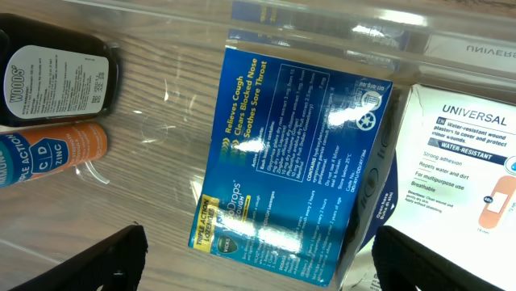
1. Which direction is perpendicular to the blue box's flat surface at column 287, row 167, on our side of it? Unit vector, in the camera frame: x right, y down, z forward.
[-0.17, 0.16, -0.97]
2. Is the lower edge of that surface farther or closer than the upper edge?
Farther.
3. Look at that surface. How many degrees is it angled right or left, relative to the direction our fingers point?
Left by 10°.
